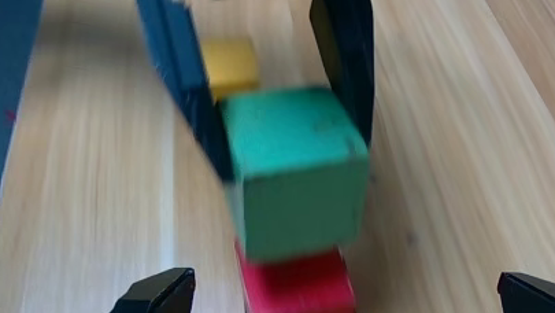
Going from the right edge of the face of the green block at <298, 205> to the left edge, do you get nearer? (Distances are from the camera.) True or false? True
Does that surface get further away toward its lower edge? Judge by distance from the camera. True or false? True
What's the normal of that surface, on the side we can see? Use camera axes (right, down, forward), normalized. (0.27, 0.45, -0.85)
